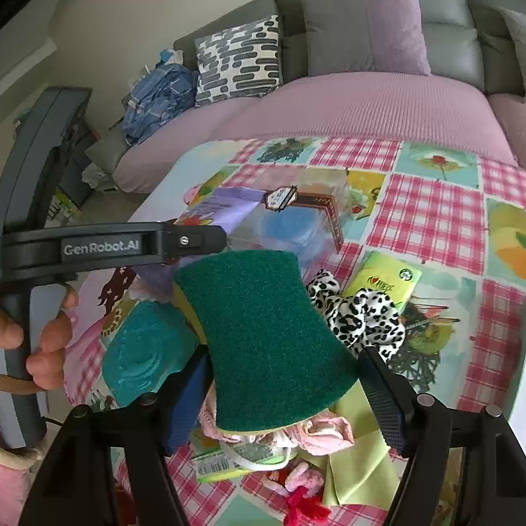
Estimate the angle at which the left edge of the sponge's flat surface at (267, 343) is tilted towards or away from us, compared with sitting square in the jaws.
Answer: 11° towards
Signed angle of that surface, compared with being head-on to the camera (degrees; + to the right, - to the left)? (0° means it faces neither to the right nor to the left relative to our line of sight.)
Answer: 8
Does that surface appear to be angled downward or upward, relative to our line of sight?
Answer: up
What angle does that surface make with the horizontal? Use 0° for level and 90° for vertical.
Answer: 30°
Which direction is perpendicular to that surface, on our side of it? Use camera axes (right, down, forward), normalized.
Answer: x=0.13, y=-0.59, z=-0.80
